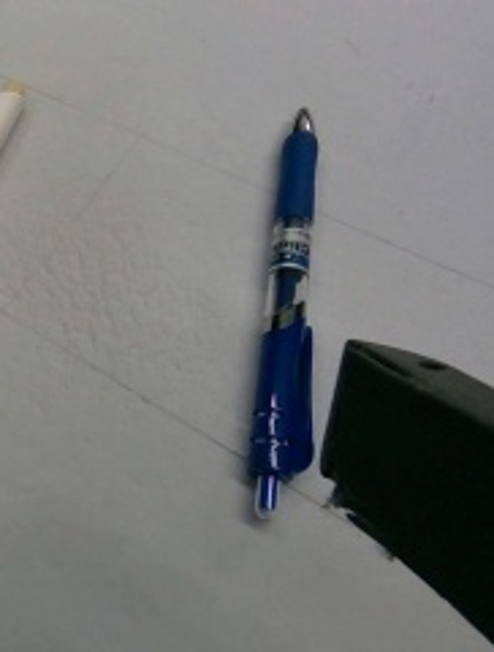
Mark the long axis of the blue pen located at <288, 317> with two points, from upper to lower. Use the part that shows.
<300, 110> and <274, 519>
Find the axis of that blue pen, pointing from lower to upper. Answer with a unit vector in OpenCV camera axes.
[0.08, -0.88, 0.47]
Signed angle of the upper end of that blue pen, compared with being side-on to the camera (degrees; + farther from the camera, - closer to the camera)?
32
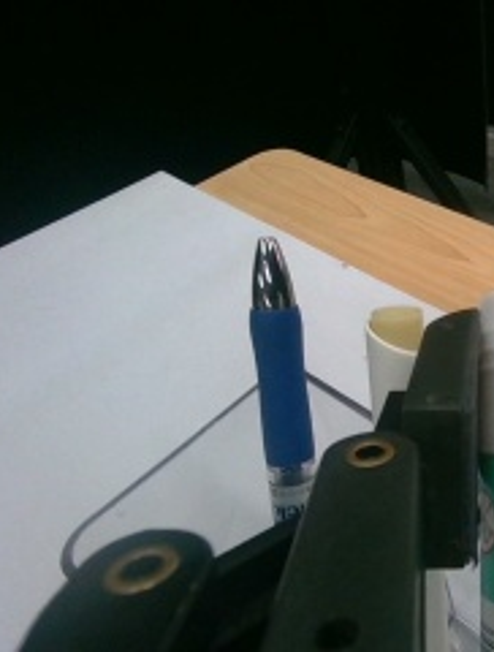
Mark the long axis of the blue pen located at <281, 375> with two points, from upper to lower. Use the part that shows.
<268, 237> and <296, 516>
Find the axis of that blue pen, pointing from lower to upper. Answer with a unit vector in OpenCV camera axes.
[-0.10, -0.98, -0.17]
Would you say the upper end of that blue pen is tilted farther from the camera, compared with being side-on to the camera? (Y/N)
N
